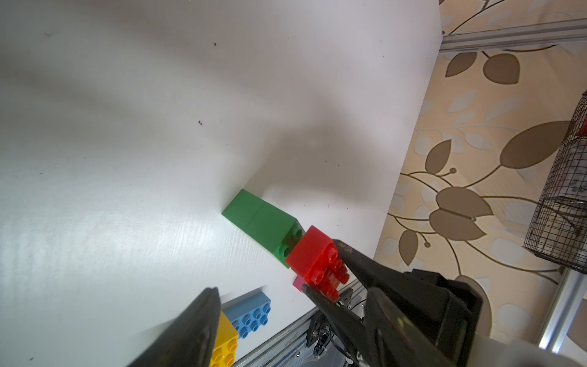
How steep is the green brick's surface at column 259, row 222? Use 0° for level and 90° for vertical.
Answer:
88°
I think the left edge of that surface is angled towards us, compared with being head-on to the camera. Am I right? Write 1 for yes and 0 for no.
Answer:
0
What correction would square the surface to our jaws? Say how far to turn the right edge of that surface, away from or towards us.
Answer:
Turn it 22° away from us
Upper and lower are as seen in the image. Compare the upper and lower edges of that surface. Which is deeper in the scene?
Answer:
Upper
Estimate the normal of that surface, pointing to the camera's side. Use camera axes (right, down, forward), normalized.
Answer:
(-0.37, -0.57, -0.73)
